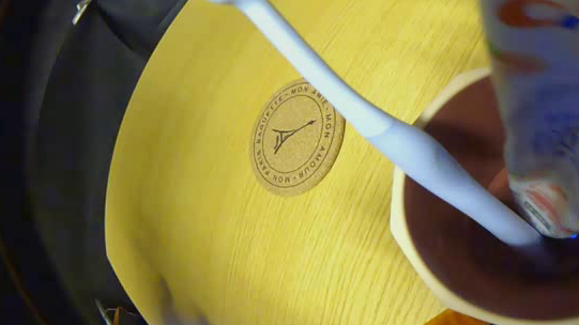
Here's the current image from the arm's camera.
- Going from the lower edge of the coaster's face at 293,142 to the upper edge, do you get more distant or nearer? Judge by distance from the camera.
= more distant
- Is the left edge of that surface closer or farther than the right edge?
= farther
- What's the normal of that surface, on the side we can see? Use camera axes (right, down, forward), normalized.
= x=-0.69, y=-0.19, z=-0.70
